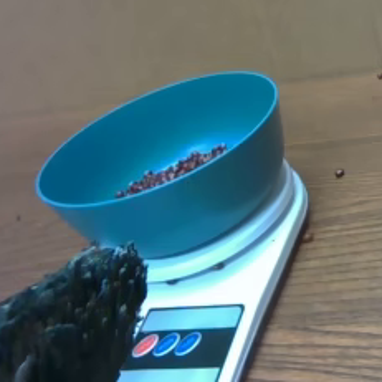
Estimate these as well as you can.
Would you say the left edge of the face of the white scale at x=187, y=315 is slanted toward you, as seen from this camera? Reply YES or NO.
NO
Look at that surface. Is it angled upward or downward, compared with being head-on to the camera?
Up
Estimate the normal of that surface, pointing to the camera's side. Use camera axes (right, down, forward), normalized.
[-0.40, -0.74, -0.55]
